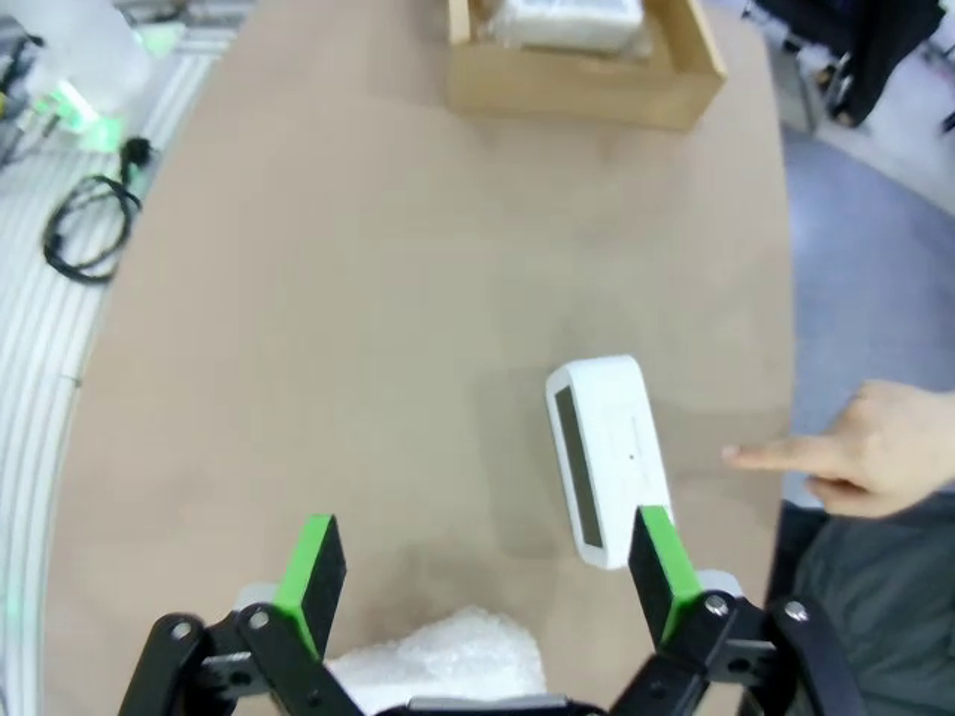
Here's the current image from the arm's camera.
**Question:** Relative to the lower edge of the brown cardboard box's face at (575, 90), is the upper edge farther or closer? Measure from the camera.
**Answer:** Closer

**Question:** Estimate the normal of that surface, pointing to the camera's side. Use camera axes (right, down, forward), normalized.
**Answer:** [-0.01, 0.97, -0.25]

